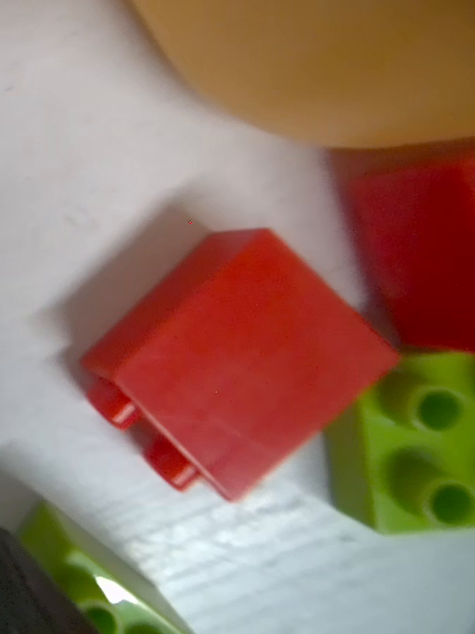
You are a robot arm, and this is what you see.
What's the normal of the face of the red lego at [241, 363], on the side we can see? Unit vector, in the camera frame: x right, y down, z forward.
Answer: [0.55, 0.09, -0.83]
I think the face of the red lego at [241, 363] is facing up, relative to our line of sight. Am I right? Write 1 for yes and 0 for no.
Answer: 0
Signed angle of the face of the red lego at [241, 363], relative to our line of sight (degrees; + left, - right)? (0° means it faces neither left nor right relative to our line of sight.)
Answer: -34
